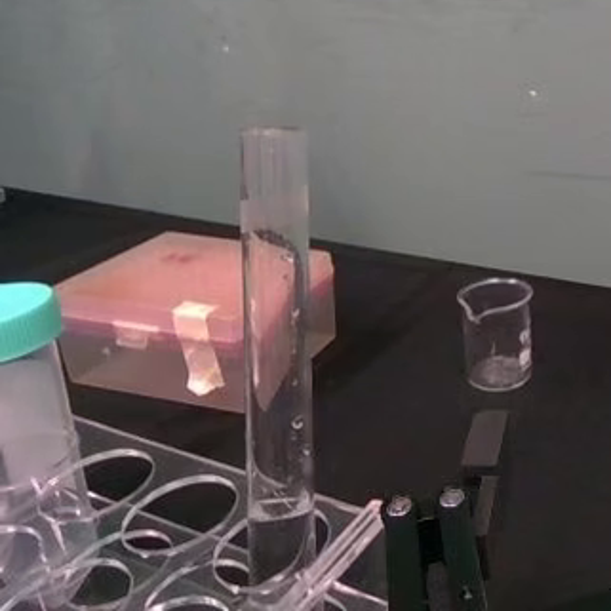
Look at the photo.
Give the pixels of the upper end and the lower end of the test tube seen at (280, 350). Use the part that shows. (278, 128) and (283, 598)
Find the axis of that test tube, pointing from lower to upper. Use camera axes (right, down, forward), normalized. x=-0.04, y=-0.99, z=-0.13
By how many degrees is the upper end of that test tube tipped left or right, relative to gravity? 9 deg right
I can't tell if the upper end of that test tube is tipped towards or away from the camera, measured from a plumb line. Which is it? Away
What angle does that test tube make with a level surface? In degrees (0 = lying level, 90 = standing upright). 68 deg
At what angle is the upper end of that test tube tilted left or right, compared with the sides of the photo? 1 deg left
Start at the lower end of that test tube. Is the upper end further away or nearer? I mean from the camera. Nearer
